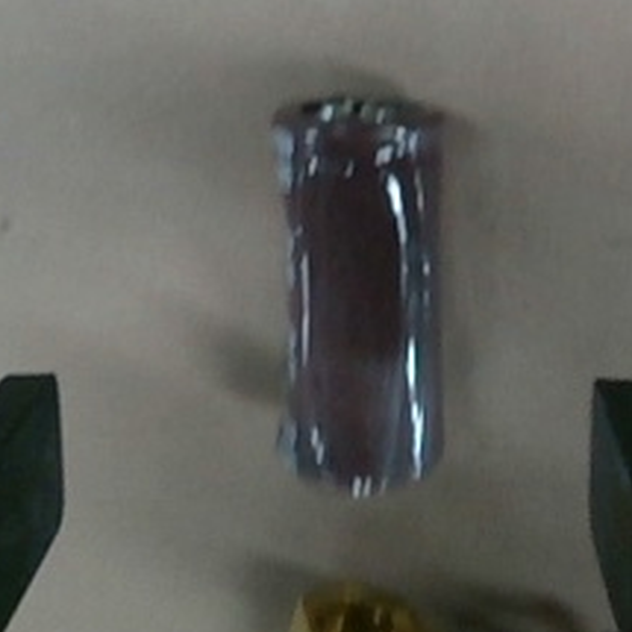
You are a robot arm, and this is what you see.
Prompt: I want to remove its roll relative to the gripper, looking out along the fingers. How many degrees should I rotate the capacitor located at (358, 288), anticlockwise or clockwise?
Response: turn it 1 degree anticlockwise

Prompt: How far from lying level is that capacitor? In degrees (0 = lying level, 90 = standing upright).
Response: 2 degrees

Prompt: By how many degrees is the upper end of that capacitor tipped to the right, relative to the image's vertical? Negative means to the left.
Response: 0

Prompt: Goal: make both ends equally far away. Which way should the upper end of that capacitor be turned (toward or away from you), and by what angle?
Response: turn it 20 degrees away from me

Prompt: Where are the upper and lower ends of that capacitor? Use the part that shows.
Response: (359, 95) and (358, 495)

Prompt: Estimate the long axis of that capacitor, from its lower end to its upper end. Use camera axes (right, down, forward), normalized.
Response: (-0.01, -0.94, -0.35)

